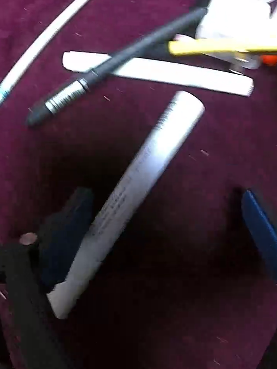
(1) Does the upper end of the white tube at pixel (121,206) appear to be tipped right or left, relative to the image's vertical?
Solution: Right
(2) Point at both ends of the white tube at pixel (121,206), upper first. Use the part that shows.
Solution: (192,95) and (52,313)
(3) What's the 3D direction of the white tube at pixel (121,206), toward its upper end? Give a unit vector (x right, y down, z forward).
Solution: (0.53, -0.84, 0.09)
